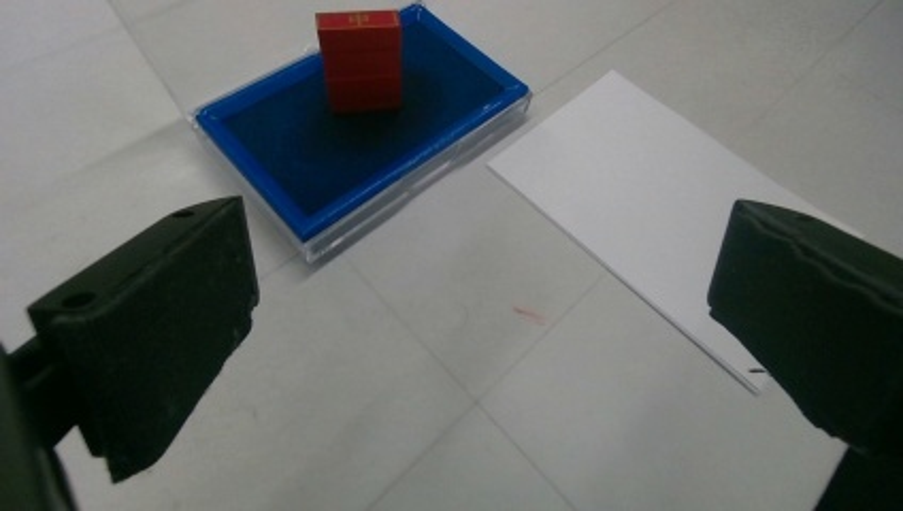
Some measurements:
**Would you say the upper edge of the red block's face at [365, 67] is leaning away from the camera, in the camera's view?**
no

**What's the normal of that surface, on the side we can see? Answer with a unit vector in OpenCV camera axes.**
(0.19, 0.88, -0.44)

